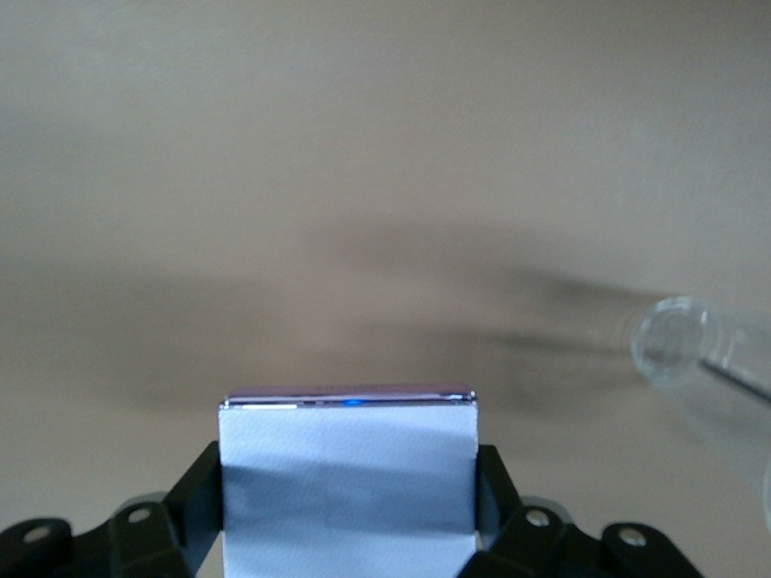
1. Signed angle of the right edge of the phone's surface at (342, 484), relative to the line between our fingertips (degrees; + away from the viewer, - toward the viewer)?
2
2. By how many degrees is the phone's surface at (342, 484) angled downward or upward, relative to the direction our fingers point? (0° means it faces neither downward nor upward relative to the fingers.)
up by 3°
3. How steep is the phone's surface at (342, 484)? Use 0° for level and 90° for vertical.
13°
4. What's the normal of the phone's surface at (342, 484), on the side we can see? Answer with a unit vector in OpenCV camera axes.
(0.03, 0.05, -1.00)
